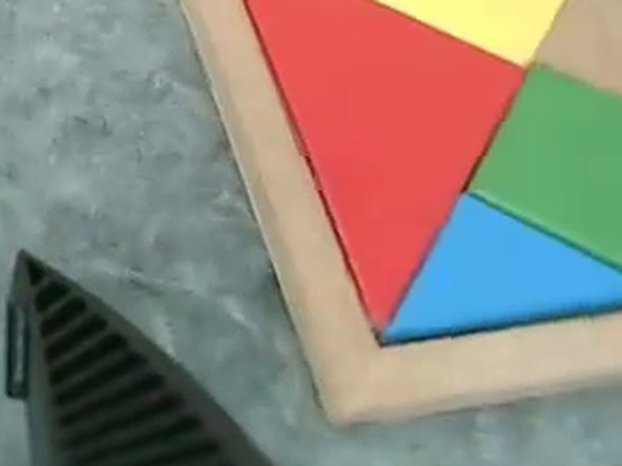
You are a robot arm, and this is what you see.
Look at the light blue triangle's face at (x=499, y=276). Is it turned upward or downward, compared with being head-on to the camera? Up.
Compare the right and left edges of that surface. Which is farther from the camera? Right.
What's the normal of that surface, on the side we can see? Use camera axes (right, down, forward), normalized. [0.28, -0.40, -0.87]
